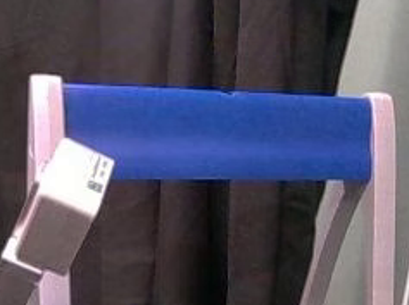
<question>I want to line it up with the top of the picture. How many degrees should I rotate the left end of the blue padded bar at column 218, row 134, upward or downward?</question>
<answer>turn it 3 degrees down</answer>
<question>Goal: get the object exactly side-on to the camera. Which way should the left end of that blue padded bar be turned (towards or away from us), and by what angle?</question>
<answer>turn it 22 degrees away from us</answer>
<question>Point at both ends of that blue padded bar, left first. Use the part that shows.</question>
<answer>column 62, row 125 and column 374, row 144</answer>
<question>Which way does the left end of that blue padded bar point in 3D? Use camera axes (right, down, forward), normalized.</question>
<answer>(-0.94, -0.05, -0.34)</answer>
